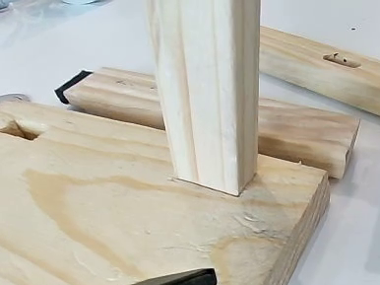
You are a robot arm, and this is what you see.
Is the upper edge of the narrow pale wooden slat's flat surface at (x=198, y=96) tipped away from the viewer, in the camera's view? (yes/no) No.
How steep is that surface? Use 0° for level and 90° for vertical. 78 deg.
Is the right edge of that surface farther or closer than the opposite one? Closer.
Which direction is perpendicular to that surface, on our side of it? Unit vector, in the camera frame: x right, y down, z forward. (-0.60, 0.42, -0.68)
